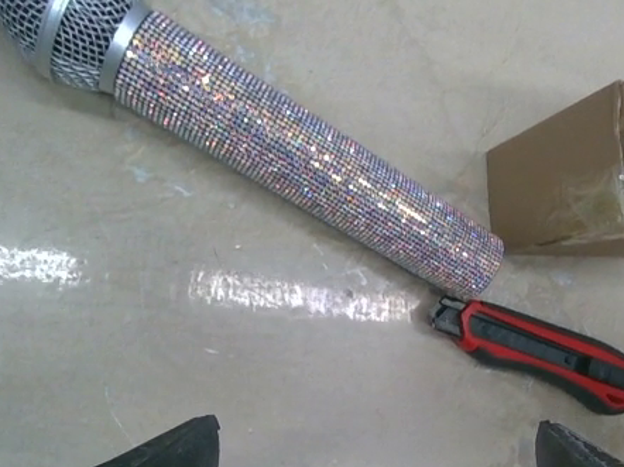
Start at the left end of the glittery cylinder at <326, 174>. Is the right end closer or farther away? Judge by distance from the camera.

Farther away.

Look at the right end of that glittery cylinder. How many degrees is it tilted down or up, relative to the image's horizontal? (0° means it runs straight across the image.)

Down by 32 degrees.

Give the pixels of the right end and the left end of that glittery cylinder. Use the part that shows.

<491, 278> and <127, 49>

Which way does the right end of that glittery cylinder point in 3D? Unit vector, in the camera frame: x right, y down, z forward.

(0.86, 0.48, 0.17)

